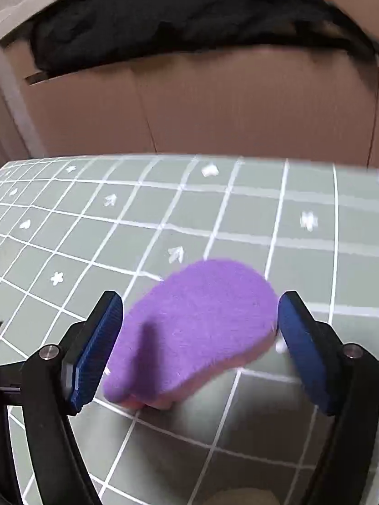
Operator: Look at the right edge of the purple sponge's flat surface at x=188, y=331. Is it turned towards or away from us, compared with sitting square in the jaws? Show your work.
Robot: Normal (right, down, forward): x=-0.17, y=-0.61, z=-0.78
Line between the fingertips: x=1.00, y=0.00, z=-0.03
Result: Towards us
